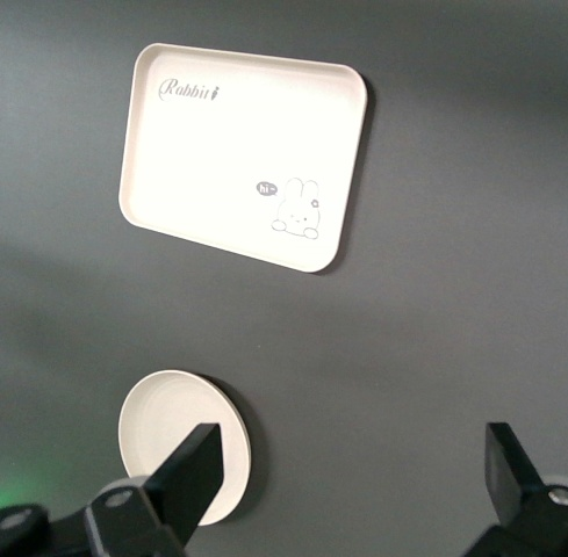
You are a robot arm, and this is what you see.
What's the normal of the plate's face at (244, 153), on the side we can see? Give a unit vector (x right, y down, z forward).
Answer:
x=-0.48, y=0.09, z=-0.87
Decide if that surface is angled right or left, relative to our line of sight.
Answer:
Left.
